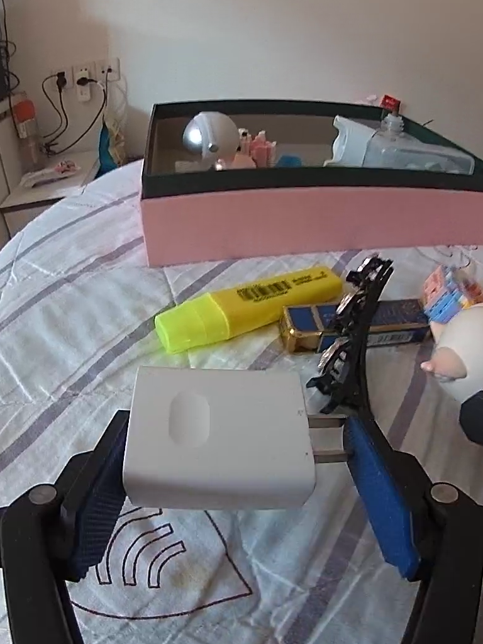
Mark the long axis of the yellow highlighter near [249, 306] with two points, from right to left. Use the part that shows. [339, 273] and [159, 339]
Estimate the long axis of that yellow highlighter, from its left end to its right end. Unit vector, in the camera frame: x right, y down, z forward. [0.86, -0.32, 0.40]
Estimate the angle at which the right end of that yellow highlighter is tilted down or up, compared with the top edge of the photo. 20° up
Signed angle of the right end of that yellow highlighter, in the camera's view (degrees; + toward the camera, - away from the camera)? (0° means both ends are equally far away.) -27
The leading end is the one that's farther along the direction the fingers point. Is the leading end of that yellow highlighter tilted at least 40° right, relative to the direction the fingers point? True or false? True
